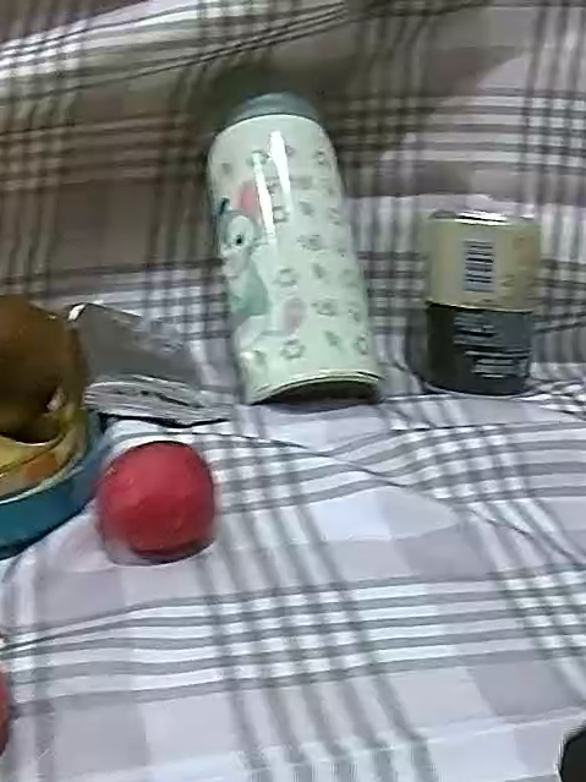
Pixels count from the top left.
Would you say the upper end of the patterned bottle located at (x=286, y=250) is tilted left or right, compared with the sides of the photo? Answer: left
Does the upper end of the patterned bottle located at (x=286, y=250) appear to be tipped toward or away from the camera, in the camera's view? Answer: away from the camera
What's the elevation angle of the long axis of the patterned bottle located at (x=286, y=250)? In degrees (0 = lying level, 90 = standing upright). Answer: 47°
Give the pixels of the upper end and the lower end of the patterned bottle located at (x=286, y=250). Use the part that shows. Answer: (x=257, y=94) and (x=313, y=408)
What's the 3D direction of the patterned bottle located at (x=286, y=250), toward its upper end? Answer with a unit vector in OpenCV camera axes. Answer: (-0.15, -0.94, 0.32)
